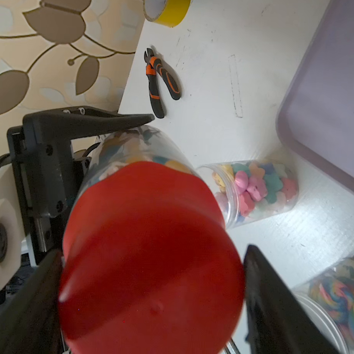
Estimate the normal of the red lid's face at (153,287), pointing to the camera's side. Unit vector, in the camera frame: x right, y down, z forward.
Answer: [0.19, 0.21, -0.96]
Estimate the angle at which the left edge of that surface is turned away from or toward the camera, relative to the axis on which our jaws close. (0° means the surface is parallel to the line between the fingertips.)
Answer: toward the camera by 4°
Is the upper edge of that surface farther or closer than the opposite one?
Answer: closer
